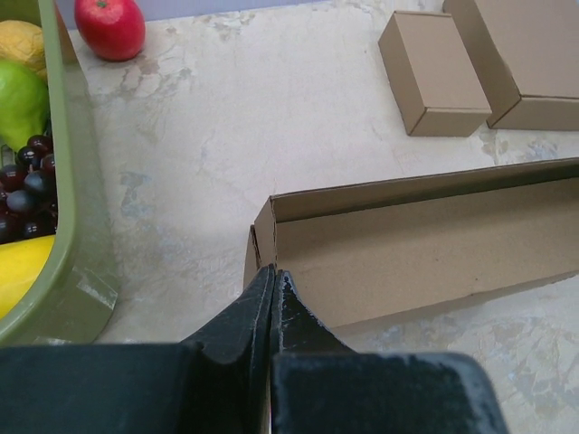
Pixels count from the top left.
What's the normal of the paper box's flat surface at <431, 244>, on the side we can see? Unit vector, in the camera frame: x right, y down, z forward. [0.14, -0.47, -0.87]
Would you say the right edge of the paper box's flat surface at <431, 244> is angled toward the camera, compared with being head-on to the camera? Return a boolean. False
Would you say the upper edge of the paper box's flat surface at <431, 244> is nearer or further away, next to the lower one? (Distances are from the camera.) Further away
